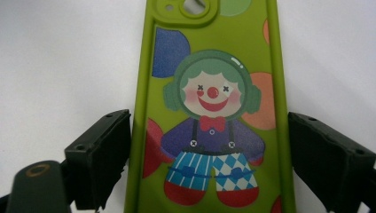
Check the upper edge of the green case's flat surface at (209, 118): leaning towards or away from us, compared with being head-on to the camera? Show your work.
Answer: Normal (right, down, forward): (0.00, -0.24, -0.97)
Result: away
